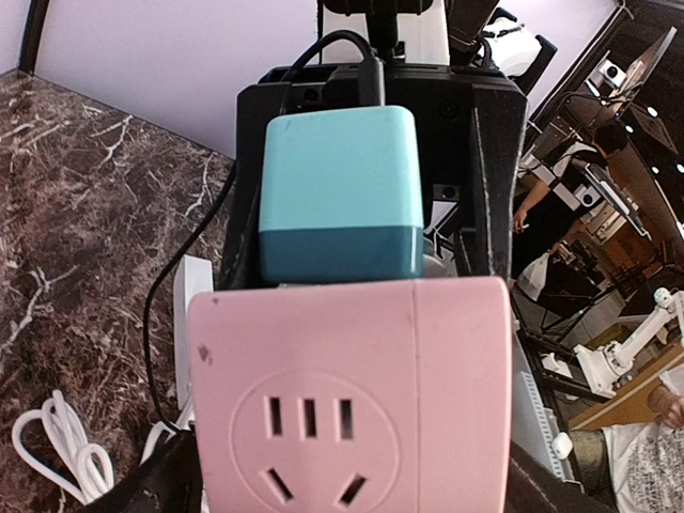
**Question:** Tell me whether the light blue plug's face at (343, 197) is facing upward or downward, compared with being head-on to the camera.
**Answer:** Up.

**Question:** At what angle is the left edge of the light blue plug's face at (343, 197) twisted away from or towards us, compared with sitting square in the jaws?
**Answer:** 12 degrees away.

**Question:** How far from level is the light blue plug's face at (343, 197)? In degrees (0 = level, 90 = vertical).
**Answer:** 58 degrees.

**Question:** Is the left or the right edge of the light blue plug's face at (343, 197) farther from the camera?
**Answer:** Left.

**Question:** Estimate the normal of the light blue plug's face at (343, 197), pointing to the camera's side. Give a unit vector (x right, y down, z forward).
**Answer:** (-0.19, -0.17, -0.97)

